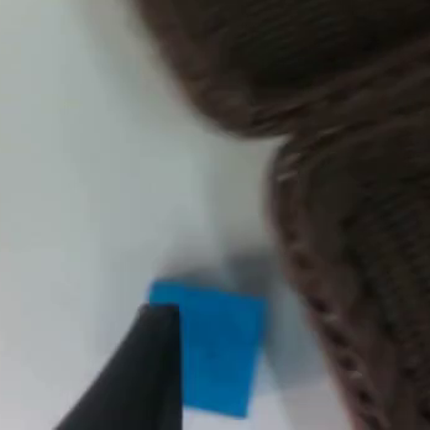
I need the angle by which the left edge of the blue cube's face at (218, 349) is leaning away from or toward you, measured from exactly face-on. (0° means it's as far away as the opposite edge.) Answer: 1 degree toward me
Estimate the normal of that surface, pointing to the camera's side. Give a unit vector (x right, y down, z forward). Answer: [0.01, -0.10, -1.00]
